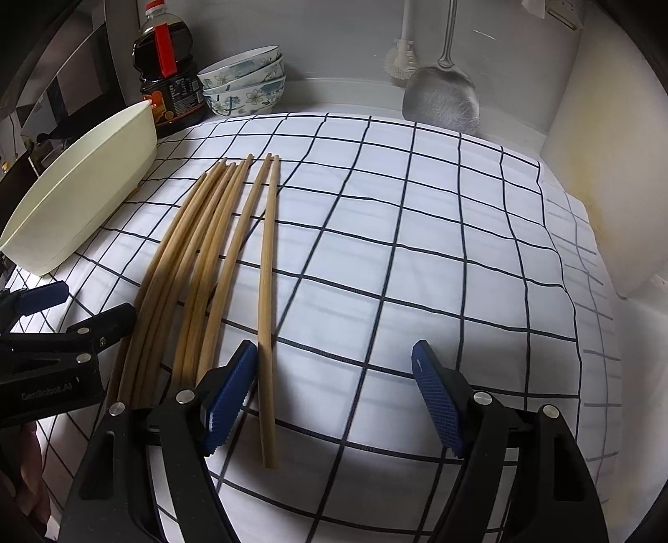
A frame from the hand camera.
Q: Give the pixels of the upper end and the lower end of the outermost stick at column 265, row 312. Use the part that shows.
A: column 277, row 155 and column 272, row 468
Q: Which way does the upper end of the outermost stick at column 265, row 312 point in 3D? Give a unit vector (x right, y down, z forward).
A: x=-0.11, y=-0.81, z=0.58
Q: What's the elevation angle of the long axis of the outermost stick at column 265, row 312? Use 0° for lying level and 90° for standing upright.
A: 0°.
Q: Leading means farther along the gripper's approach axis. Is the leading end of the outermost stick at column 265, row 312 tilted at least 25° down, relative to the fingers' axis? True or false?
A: False.
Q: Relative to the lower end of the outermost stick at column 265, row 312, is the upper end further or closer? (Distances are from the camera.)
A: Further.
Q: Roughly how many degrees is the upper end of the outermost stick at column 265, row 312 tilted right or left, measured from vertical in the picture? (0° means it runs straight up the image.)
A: Right by 1°.
